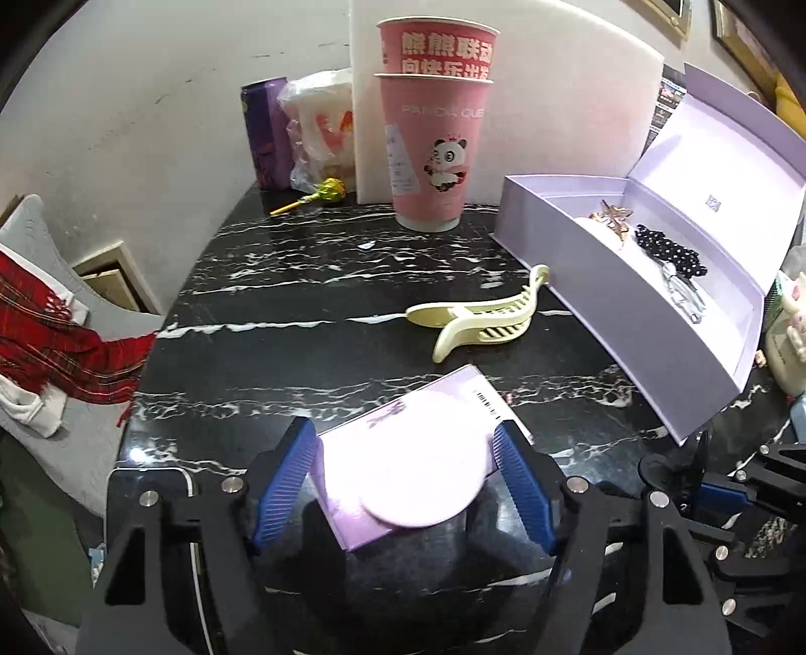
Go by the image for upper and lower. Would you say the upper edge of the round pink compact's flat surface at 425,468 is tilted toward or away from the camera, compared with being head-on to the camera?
away from the camera
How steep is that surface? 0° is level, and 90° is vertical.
4°
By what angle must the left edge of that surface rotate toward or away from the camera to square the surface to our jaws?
0°
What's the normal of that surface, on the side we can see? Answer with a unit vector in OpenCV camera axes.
(0.03, -0.62, -0.79)
